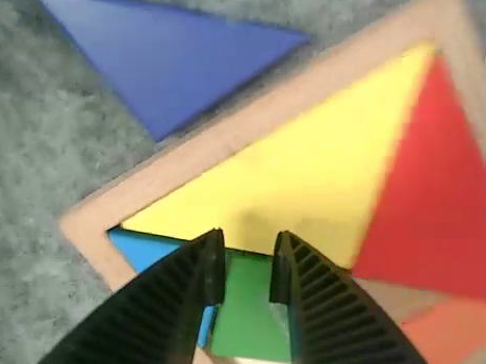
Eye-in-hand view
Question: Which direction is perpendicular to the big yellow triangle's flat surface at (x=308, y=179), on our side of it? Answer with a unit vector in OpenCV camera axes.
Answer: (0.01, 0.36, -0.93)

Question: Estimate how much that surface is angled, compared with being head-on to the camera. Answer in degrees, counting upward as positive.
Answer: -21

